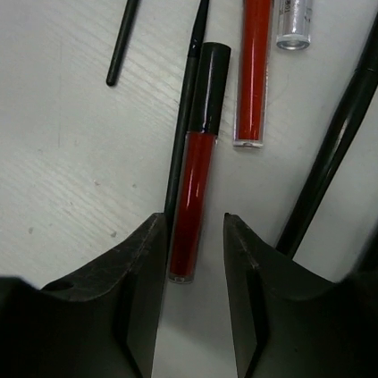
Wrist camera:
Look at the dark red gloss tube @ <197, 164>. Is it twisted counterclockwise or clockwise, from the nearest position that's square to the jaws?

clockwise

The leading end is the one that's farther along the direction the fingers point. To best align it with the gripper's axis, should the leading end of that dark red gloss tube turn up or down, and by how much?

turn it 45° down

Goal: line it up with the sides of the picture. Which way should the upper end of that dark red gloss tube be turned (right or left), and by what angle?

turn it 9° left

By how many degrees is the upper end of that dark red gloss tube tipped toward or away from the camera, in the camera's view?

3° toward the camera

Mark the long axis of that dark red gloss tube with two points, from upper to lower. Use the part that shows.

<216, 43> and <178, 283>

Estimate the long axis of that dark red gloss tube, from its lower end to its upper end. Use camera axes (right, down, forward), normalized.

x=0.15, y=-0.98, z=-0.12

